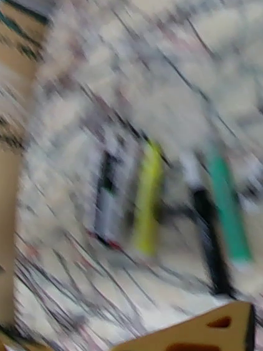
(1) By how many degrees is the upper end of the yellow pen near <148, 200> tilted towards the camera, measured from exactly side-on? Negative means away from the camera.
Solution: -3
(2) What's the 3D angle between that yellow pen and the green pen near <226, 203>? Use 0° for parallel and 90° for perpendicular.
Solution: 25 deg
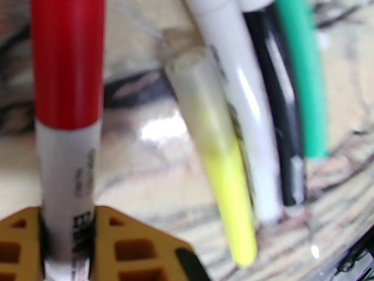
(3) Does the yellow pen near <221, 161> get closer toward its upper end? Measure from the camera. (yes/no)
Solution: Yes
